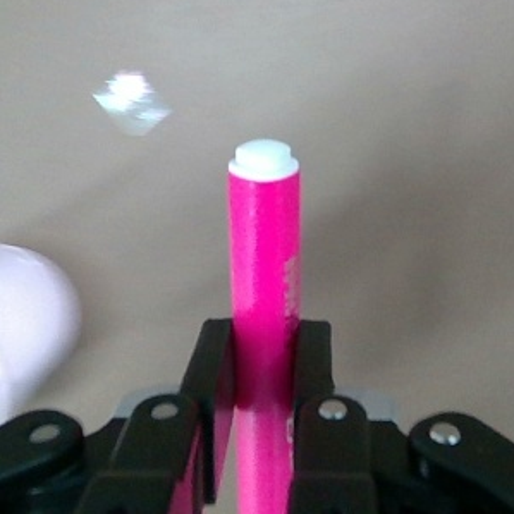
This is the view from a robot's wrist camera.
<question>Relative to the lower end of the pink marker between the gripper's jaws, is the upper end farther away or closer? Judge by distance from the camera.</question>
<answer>closer</answer>
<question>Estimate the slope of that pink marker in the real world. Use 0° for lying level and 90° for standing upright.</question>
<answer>5 degrees</answer>
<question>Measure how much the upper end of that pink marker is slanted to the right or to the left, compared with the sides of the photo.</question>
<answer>0 degrees</answer>
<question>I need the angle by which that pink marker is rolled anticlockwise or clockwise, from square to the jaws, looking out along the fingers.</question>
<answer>2 degrees clockwise</answer>
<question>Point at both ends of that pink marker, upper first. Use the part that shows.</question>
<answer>(264, 140) and (264, 513)</answer>
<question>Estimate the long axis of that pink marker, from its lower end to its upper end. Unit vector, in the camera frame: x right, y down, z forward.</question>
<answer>(-0.01, -0.92, -0.38)</answer>
